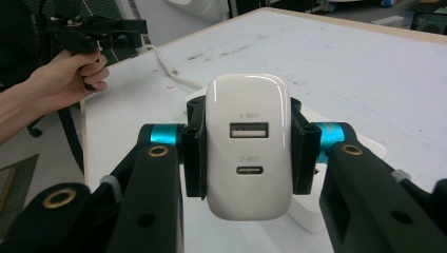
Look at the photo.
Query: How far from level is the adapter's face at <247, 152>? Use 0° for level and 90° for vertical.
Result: 49 degrees.
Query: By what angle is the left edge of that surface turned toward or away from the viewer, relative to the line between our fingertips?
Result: 3 degrees away.
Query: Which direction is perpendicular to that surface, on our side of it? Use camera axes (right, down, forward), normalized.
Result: [-0.05, -0.03, -1.00]
